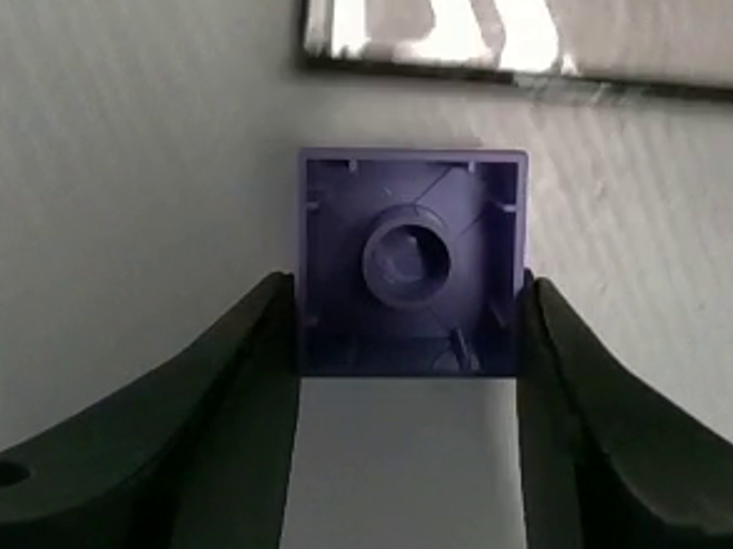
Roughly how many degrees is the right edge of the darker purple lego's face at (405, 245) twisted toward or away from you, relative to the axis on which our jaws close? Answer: 6° away
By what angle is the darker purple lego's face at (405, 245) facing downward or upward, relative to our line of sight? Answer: 6° down
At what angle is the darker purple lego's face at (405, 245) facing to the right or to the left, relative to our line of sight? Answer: 3° right
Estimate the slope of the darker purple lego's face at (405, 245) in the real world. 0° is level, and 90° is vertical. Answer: 2°
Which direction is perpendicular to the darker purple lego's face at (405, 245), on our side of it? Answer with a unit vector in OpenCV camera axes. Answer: (0.01, 0.14, -0.99)
